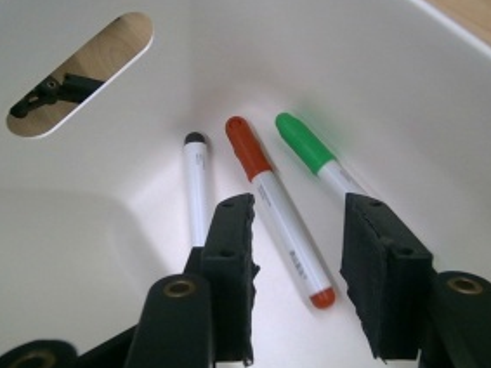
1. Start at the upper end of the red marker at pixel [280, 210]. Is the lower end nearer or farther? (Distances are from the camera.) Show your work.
Ends: lower [329, 305]; upper [231, 117]
Axis, upper to lower (right, down, forward): (0.42, 0.84, -0.33)
Result: Nearer.
